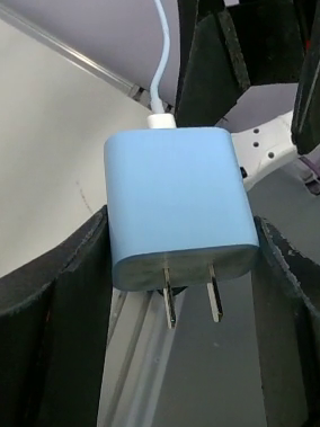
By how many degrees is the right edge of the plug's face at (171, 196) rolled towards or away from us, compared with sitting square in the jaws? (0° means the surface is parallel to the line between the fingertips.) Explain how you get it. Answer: Normal (right, down, forward): x=0.07, y=-0.48, z=-0.88
Line between the fingertips: x=0.99, y=0.02, z=-0.11
Result: away by 9°
